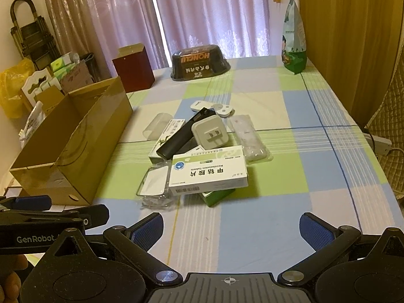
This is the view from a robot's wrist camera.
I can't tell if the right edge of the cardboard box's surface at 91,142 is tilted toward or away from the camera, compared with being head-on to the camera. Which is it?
away from the camera
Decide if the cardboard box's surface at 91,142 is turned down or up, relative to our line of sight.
up
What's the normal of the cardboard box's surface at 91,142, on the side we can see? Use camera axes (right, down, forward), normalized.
[0.98, -0.08, -0.17]
